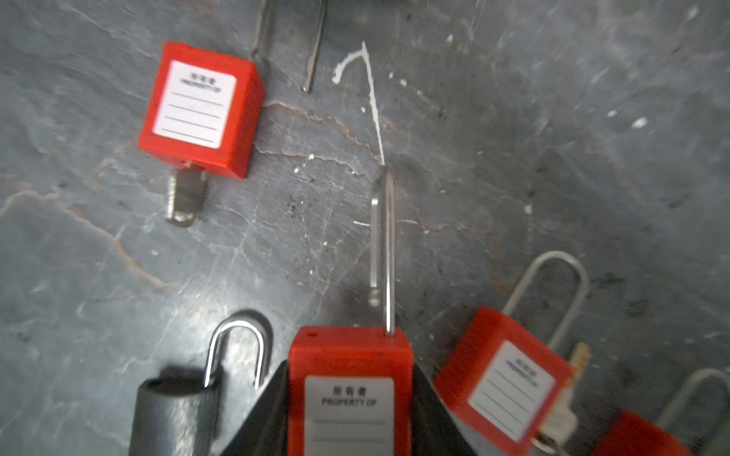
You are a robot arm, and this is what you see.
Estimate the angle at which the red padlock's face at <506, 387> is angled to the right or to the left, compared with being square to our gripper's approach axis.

2 deg to the right.

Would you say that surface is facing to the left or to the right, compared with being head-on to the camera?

To the right.

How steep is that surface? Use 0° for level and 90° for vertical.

1 deg.

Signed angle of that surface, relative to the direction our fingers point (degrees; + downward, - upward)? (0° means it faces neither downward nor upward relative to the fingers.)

-30

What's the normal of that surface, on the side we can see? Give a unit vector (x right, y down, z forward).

[0.10, -0.05, -0.99]

